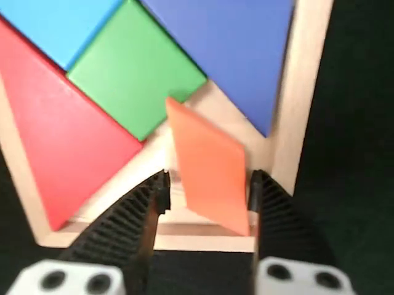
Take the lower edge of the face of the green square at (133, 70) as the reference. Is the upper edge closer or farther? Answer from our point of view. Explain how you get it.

Normal (right, down, forward): x=-0.04, y=0.48, z=-0.88
Result: Closer.

